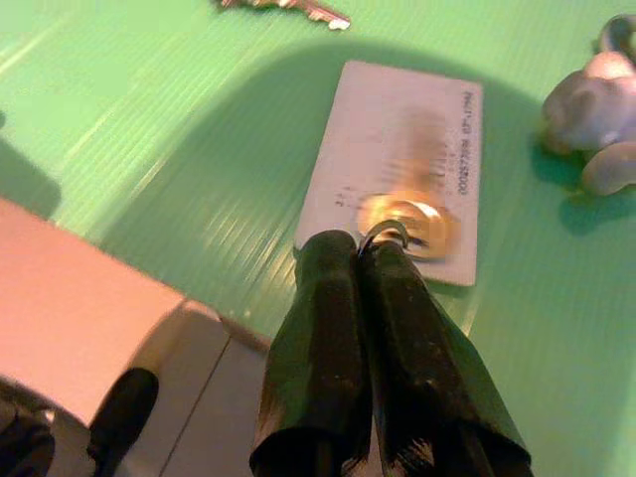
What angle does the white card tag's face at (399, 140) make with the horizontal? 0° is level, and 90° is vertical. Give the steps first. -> Normal (right, down, forward): [0.00, -0.45, -0.89]
Up: [0.02, -0.43, -0.90]
Result: 2°
